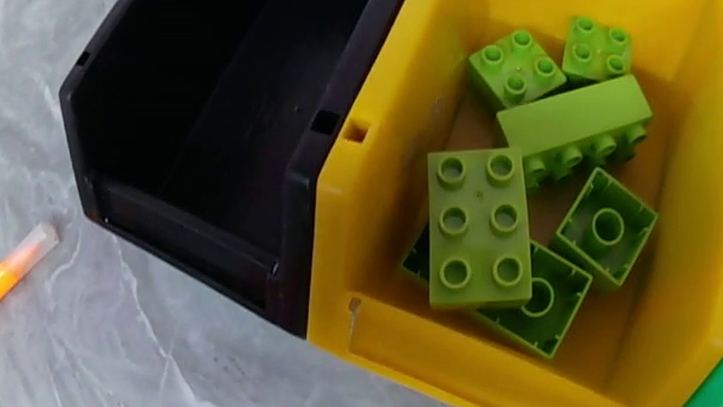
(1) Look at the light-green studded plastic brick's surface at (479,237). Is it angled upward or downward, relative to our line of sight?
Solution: Up
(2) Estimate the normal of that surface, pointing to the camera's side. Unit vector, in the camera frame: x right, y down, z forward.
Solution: x=-0.16, y=-0.32, z=-0.93
